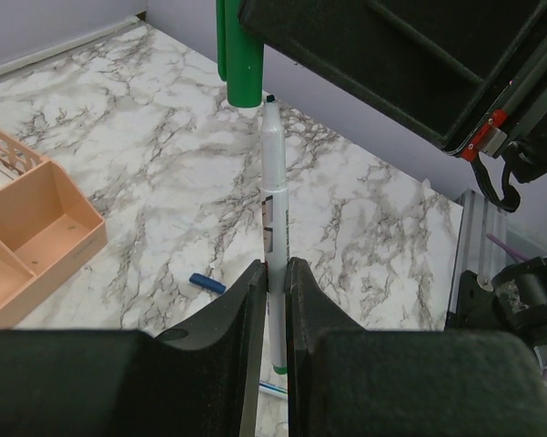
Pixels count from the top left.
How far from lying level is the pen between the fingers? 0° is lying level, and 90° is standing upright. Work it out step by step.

Ends: upper 272,96; lower 277,374
Axis, lower to upper (right, down, forward): (-0.02, -0.92, -0.40)
Up: (0.27, -0.59, -0.76)
Result: 57 degrees

